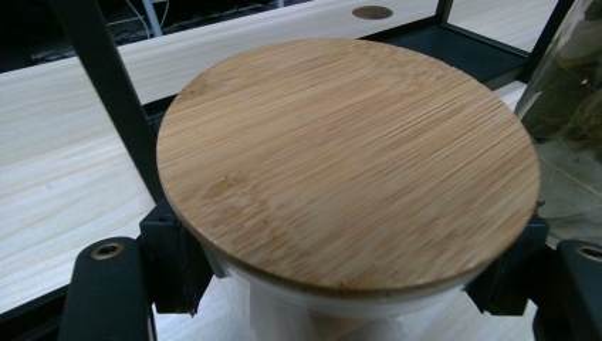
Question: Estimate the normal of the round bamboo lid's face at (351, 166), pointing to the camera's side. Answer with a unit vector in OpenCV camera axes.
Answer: (0.00, -0.65, -0.76)

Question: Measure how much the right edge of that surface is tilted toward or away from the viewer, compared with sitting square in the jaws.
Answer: 0°

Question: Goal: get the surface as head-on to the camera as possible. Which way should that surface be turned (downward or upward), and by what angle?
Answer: turn it downward by 42°

